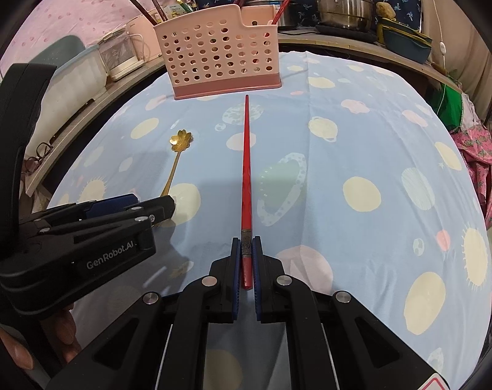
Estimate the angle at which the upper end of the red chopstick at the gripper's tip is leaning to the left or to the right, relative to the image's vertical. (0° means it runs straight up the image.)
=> 0 degrees
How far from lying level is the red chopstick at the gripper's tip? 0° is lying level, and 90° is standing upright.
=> 1 degree
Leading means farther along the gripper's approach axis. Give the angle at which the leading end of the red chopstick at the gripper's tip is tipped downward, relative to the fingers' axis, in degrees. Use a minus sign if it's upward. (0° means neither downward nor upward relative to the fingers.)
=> -40
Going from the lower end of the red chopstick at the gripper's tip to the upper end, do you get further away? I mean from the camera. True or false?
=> True
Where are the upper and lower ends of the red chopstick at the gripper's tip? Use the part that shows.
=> (246, 94) and (246, 289)
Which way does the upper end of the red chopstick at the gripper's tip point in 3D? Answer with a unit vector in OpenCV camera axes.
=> [0.00, -0.81, 0.59]
